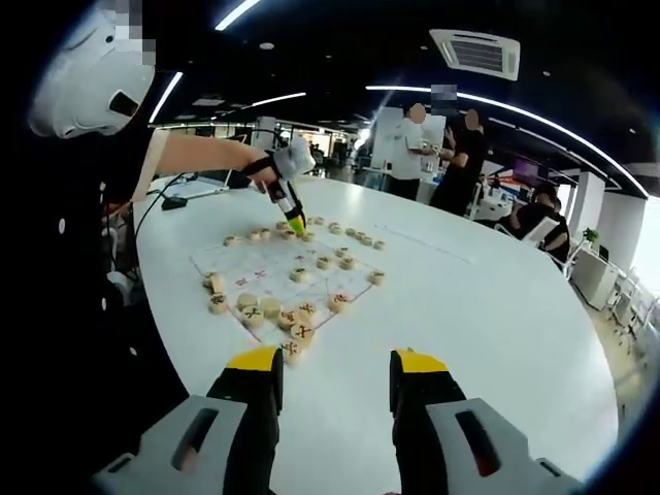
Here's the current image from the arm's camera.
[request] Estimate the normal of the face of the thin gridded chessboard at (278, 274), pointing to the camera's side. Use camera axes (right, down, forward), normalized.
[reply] (0.11, -0.90, -0.43)
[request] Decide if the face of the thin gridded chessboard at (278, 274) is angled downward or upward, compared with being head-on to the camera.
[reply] Upward
